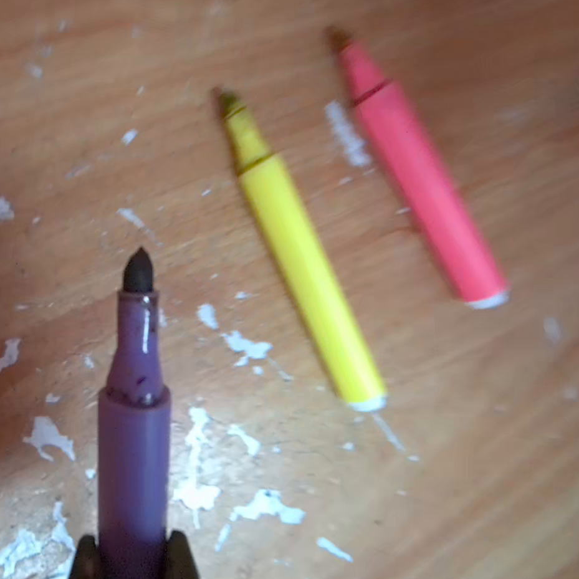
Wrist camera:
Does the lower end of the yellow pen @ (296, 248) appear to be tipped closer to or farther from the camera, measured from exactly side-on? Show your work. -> Ends: lower (373, 411); upper (222, 91)
Axis, upper to lower (right, down, forward): (0.42, 0.87, 0.25)
Result: Farther.
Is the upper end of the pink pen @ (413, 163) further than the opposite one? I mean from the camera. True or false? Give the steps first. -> Ends: upper (335, 23); lower (493, 307)
Axis, lower to upper (right, down, forward): (-0.51, -0.80, -0.32)
Result: False.
